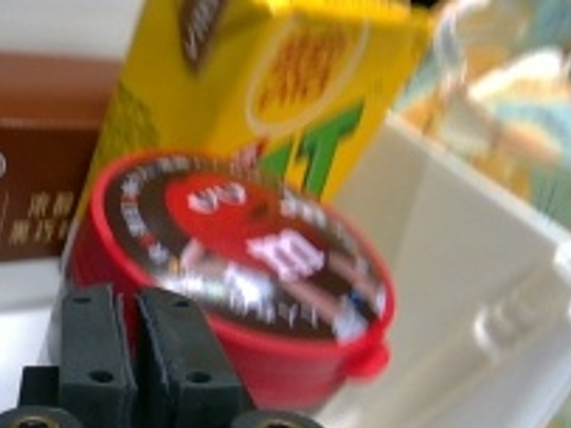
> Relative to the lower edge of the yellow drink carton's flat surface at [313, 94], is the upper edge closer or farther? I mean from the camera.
Closer.
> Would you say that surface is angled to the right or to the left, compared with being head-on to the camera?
To the right.
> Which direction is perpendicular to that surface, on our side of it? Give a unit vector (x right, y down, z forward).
[0.62, 0.60, -0.51]
